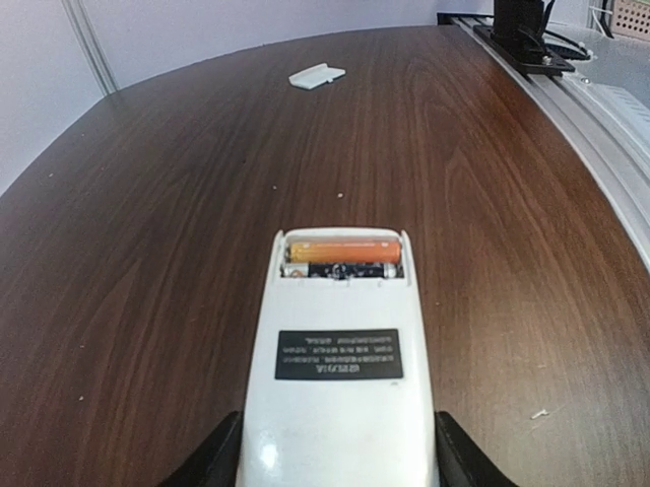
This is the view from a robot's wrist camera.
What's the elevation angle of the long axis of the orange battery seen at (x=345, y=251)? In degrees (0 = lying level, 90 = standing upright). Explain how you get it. Ends: left (x=289, y=251); right (x=400, y=251)
Axis, right to left (right, down, forward): (-1.00, 0.01, 0.05)
Up: (-0.18, -0.68, -0.71)
Result: 8°
